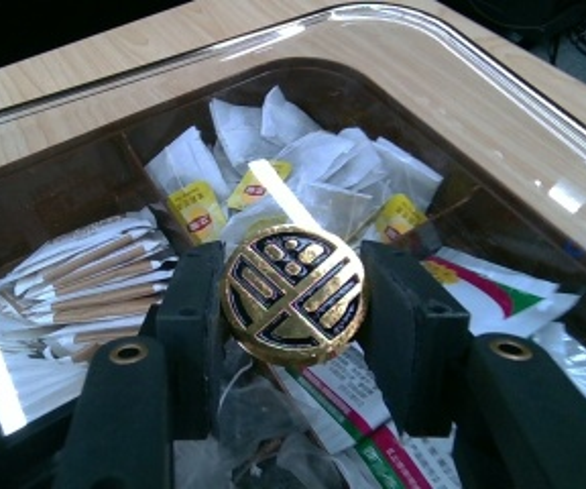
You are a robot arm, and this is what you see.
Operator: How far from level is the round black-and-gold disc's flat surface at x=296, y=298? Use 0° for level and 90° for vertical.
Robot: 2°
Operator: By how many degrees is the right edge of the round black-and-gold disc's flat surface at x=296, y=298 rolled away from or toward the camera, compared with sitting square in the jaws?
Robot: 3° toward
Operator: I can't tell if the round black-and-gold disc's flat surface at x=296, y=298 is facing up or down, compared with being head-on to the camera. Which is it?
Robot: Up
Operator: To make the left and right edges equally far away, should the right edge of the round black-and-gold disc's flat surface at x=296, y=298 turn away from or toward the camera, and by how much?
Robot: Turn it 3° toward the camera
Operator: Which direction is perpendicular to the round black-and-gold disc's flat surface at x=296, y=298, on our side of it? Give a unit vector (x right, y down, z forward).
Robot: (0.03, -0.54, -0.84)
